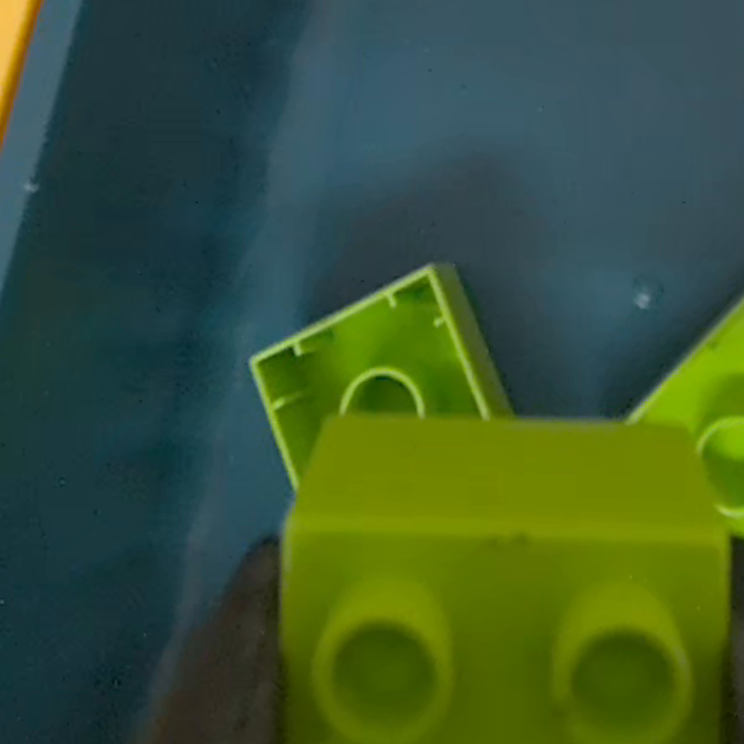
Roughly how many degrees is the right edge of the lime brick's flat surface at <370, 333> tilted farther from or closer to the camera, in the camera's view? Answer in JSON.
{"direction": "closer", "degrees": 3}
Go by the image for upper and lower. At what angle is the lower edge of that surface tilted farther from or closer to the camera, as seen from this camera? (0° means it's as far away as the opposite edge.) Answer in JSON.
{"direction": "farther", "degrees": 8}
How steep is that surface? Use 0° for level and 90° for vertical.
12 degrees.
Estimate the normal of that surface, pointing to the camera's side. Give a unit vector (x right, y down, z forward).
(-0.05, 0.18, -0.98)
